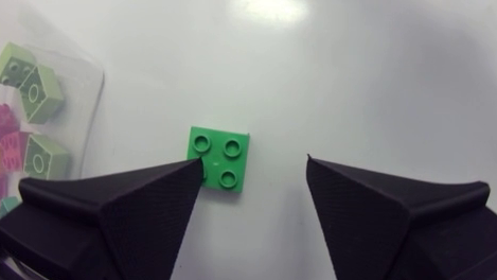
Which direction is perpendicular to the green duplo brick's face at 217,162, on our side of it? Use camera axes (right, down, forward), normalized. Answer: x=-0.01, y=0.05, z=-1.00
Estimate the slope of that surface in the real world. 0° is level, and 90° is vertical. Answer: 2 deg.
